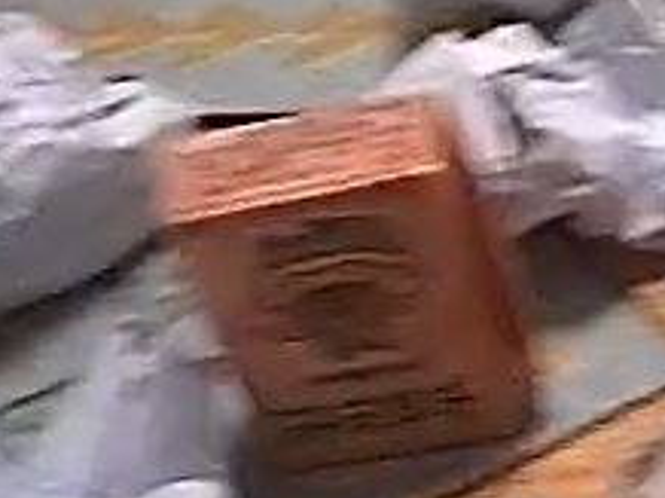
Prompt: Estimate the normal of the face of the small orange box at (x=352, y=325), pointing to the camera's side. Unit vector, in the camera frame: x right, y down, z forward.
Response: (-0.02, 0.66, -0.75)

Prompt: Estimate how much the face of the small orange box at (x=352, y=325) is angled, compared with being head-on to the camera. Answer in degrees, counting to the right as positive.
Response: 0

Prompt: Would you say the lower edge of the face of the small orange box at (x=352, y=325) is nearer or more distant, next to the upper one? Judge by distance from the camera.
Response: more distant

